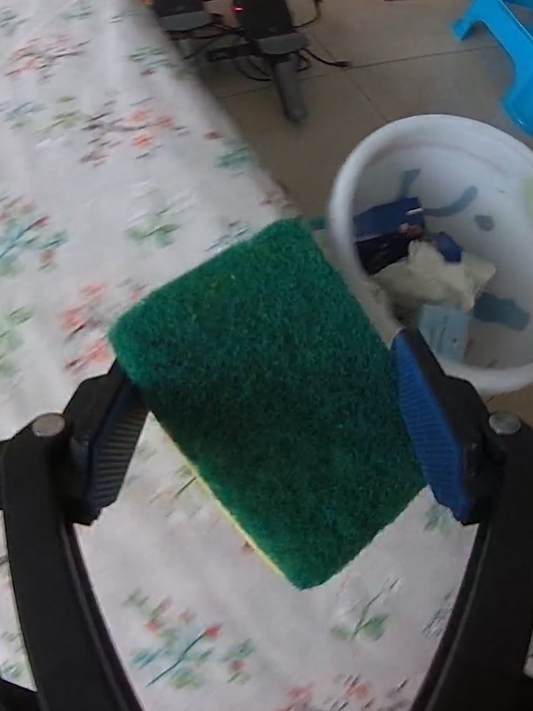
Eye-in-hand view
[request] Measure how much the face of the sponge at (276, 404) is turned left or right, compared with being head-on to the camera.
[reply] 16° right
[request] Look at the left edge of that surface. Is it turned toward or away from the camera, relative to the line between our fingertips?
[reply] toward the camera
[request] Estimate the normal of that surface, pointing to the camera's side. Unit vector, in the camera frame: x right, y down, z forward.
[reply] (0.25, -0.09, -0.96)
